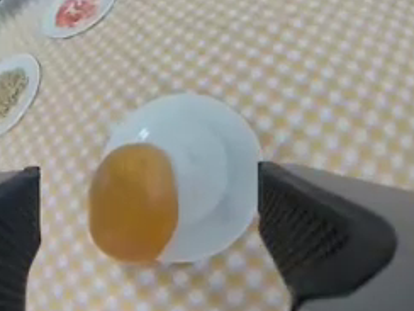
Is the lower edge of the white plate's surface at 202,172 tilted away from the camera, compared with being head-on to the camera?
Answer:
no
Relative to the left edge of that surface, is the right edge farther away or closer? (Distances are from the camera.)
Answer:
closer
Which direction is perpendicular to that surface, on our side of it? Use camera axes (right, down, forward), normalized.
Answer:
[-0.16, -0.26, -0.95]
